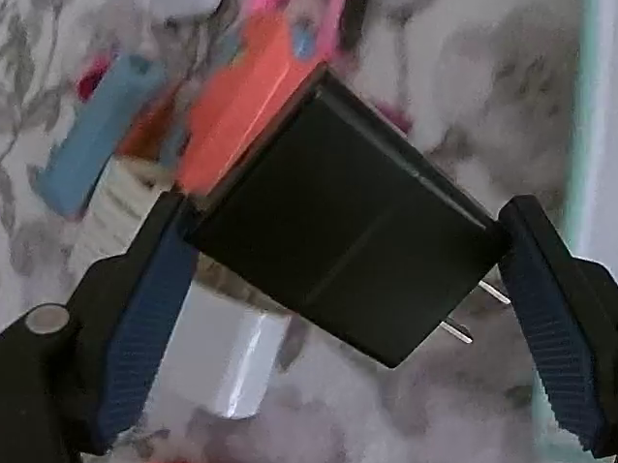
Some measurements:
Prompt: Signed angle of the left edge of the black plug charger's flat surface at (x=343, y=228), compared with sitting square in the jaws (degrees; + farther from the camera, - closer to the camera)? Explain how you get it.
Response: Normal (right, down, forward): (0.03, 0.37, -0.93)
Line between the fingertips: (1.00, 0.01, -0.05)
Result: -5

